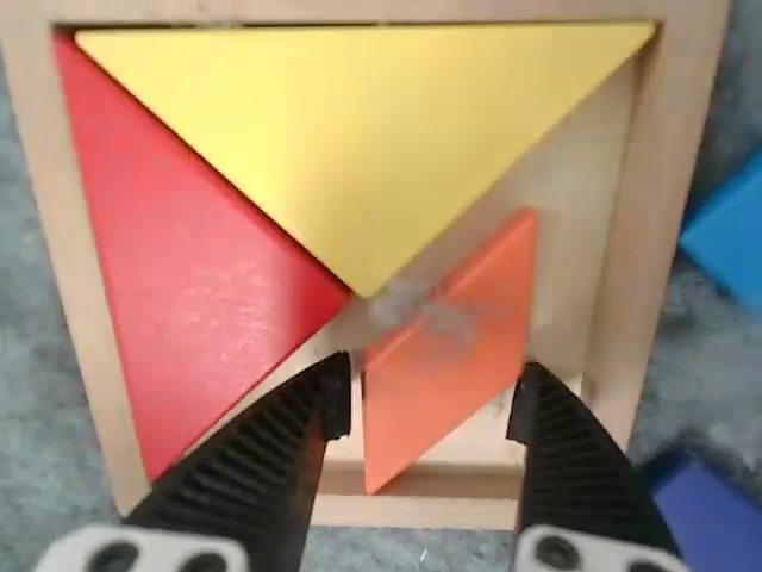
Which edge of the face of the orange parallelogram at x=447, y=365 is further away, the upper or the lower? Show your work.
Normal (right, down, forward): (-0.05, 0.41, -0.91)
Result: Lower
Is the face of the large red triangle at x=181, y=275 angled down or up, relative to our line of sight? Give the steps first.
Normal (right, down, forward): (-0.08, 0.40, -0.91)
Result: Down
